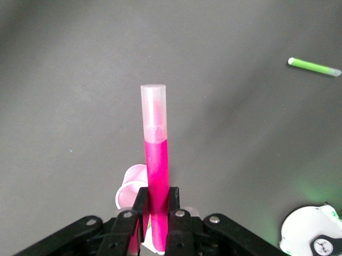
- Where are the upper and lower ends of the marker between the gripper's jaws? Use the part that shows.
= (153, 84) and (160, 253)
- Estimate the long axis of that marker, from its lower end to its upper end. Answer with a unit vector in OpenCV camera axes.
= [-0.02, -0.95, -0.30]
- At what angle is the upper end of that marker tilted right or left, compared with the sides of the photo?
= Left by 2 degrees.
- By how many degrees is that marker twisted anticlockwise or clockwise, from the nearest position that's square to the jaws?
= 0 degrees.
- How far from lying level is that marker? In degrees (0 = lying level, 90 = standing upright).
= 5 degrees.
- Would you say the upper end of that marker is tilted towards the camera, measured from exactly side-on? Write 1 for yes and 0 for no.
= 1
